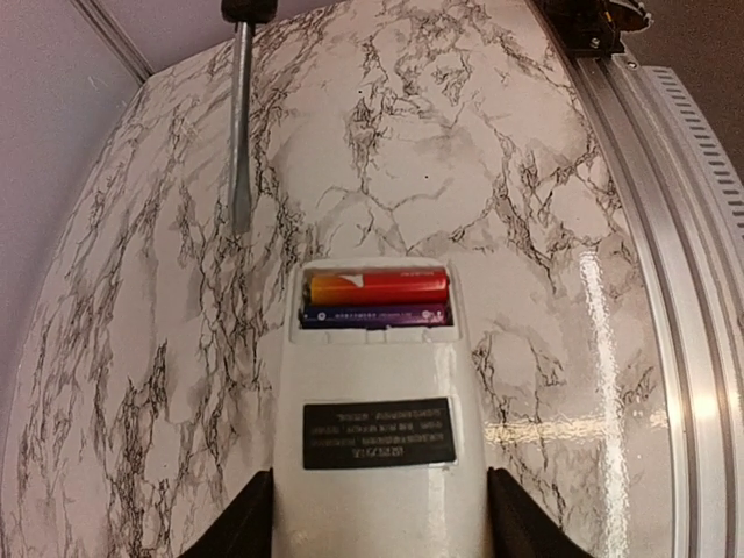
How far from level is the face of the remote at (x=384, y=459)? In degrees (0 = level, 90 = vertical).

20°

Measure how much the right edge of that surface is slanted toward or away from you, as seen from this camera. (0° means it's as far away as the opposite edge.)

away by 2°

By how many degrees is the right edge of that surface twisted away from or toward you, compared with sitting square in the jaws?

away by 2°

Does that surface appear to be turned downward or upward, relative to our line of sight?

up

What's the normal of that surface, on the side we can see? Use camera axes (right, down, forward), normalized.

[0.00, -0.61, -0.79]

